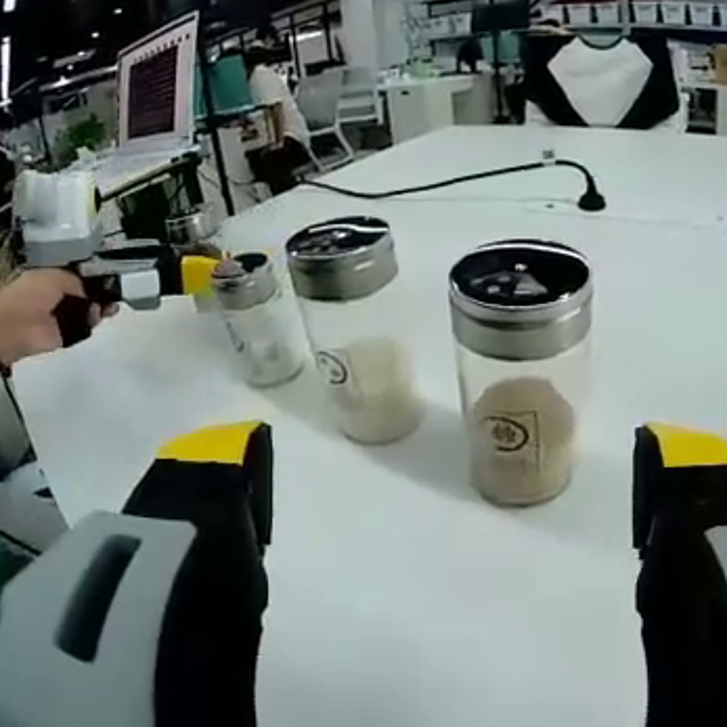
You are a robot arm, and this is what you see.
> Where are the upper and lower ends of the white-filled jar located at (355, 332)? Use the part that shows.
(331, 219) and (385, 443)
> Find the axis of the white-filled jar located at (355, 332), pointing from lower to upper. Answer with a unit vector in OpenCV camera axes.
[-0.20, -0.80, -0.57]
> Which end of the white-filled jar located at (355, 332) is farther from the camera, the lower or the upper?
the lower end
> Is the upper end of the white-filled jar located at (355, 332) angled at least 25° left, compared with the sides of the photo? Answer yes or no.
no
